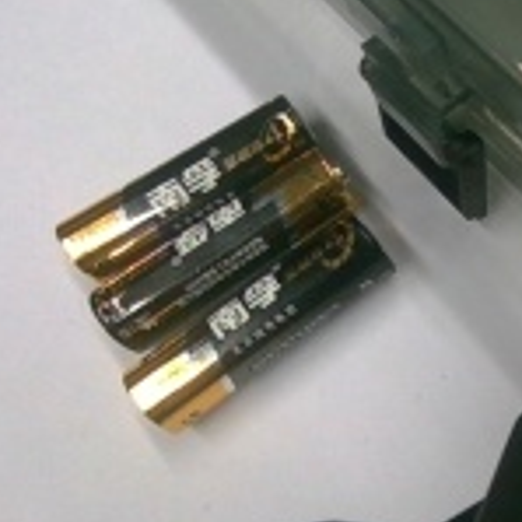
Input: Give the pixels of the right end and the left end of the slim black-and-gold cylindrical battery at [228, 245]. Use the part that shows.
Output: [337, 168] and [106, 330]
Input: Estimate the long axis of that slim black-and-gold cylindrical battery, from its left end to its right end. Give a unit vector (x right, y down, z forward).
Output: [0.78, -0.61, -0.12]
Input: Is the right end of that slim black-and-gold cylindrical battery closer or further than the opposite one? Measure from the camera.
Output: Closer.
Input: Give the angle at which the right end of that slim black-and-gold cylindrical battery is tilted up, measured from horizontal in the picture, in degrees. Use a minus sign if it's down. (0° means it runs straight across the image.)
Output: 35
